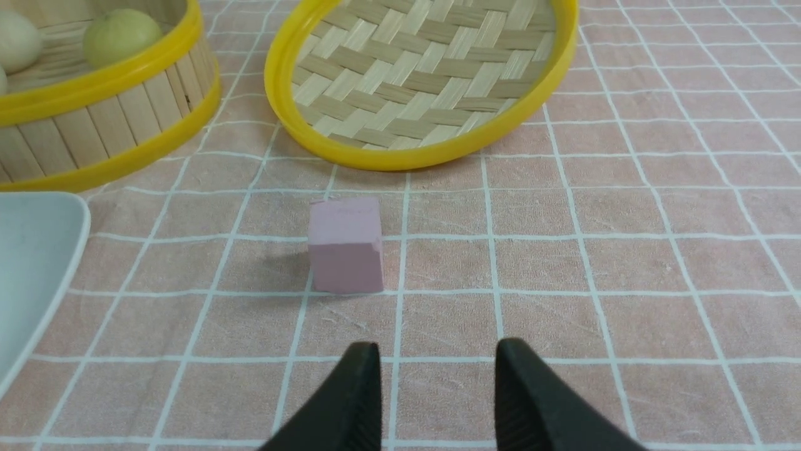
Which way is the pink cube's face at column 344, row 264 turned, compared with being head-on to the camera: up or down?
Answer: down
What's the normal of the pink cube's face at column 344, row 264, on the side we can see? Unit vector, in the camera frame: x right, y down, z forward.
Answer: [-0.02, 0.65, -0.76]
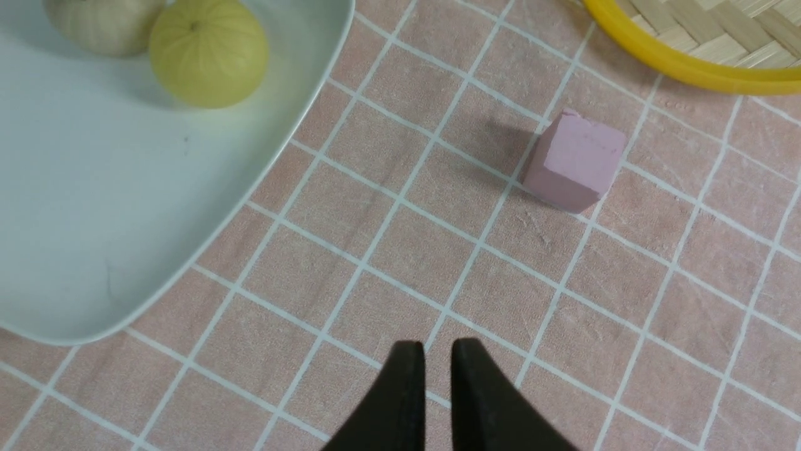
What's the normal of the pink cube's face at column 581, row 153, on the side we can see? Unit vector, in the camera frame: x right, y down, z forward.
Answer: [0.10, -0.27, -0.96]
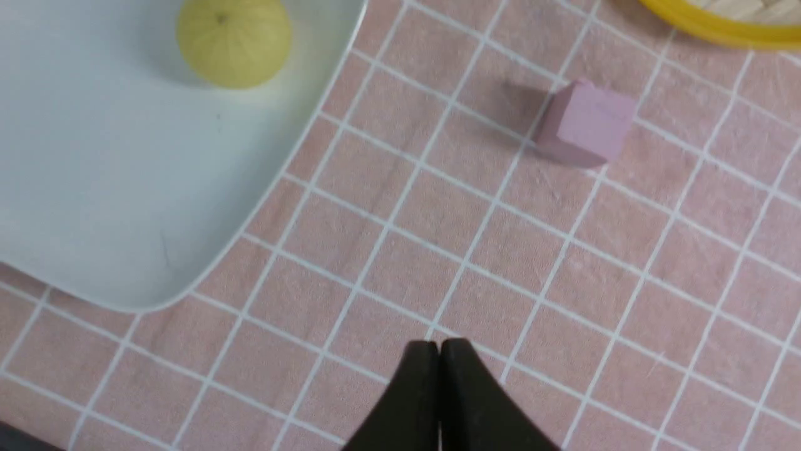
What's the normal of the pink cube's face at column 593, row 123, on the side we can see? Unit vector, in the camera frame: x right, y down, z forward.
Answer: [0.06, -0.05, -1.00]
